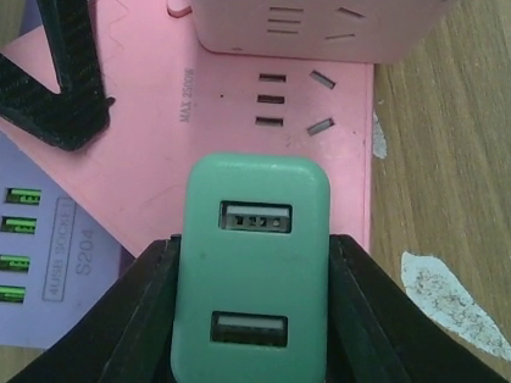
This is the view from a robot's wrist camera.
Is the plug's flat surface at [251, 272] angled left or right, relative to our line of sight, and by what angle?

3° left

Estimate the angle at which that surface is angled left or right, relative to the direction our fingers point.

3° left

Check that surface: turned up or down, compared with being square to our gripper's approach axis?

up

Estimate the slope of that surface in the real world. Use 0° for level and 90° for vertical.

21°

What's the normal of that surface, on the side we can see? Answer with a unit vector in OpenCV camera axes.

(-0.04, -0.09, -0.99)

